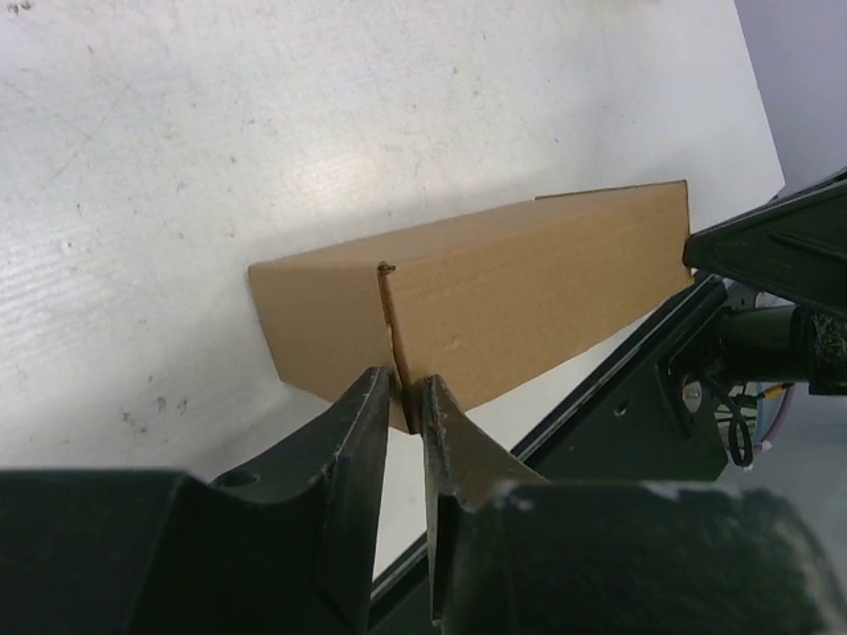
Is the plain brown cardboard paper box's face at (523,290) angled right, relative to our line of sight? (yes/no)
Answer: Yes
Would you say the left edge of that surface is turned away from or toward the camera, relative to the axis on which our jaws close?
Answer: Toward the camera
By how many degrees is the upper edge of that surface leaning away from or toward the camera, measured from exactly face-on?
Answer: 1° toward the camera
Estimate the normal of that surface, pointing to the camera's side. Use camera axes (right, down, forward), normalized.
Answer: x=0.63, y=0.05, z=-0.77
